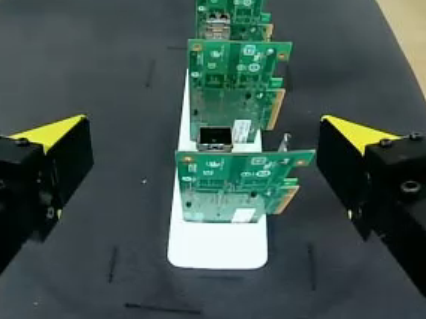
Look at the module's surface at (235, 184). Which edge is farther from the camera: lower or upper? Lower.
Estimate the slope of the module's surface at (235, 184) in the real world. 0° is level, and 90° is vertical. 89°.
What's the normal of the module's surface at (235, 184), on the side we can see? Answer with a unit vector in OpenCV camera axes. (-0.03, 0.88, -0.47)
